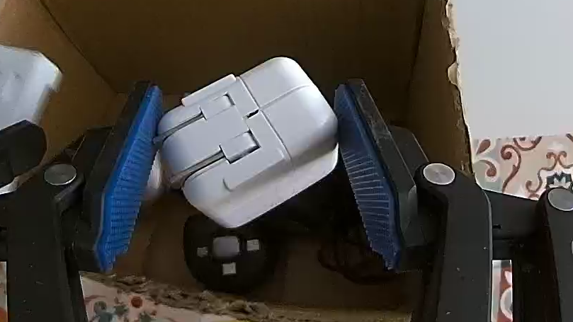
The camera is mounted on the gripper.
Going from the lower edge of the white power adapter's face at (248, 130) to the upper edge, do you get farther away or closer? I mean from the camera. farther away
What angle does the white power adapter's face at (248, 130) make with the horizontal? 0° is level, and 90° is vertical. 8 degrees
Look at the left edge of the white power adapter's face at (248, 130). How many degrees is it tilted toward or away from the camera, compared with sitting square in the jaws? 8 degrees away from the camera
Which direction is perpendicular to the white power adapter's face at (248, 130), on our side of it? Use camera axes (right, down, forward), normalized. x=-0.06, y=-0.23, z=-0.97
